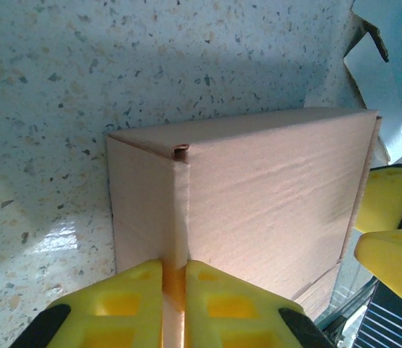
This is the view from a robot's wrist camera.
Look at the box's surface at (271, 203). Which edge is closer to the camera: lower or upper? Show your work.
Normal (right, down, forward): (0.68, 0.27, -0.68)
Result: upper
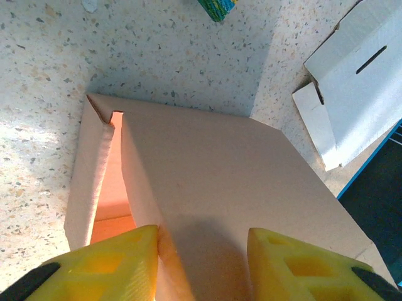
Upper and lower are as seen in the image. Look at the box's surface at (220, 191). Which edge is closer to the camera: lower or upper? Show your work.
Normal (right, down, forward): (0.44, -0.75, -0.50)
Result: lower
